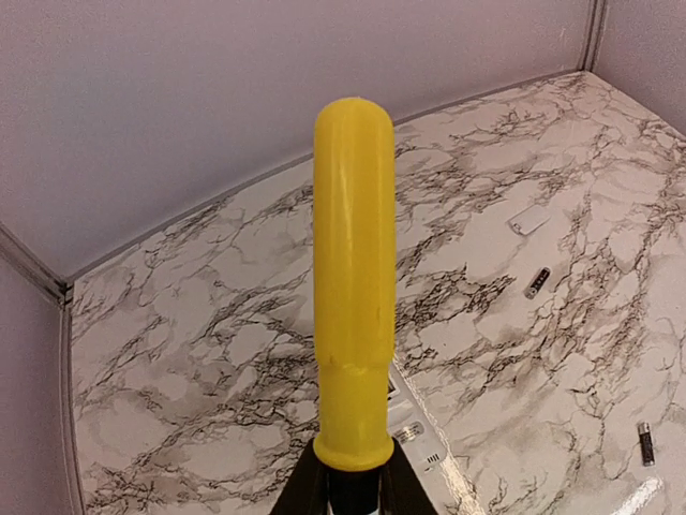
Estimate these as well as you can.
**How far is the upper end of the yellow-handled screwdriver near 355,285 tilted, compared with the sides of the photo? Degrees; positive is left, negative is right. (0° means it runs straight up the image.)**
0

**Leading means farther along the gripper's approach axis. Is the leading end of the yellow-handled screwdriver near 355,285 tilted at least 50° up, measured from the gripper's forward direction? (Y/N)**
Y

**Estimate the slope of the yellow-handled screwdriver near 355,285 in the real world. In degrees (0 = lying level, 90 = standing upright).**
40°.

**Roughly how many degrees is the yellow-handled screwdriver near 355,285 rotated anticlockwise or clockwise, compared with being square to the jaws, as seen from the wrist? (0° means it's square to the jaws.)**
2° clockwise.

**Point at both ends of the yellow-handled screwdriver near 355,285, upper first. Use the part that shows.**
356,99 and 354,471

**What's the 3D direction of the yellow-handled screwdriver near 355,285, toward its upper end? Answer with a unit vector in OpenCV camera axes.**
[0.00, -1.00, -0.06]

